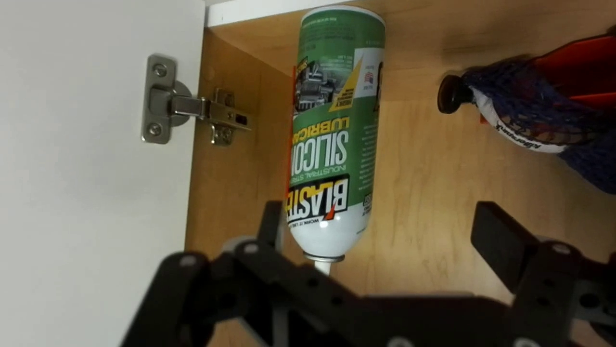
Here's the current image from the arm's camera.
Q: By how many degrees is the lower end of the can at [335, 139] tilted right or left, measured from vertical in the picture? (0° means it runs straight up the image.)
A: Left by 3 deg
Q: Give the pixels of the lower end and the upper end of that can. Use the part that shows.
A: [327, 263] and [343, 5]
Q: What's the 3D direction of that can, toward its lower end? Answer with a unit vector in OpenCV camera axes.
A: [-0.06, 1.00, -0.04]
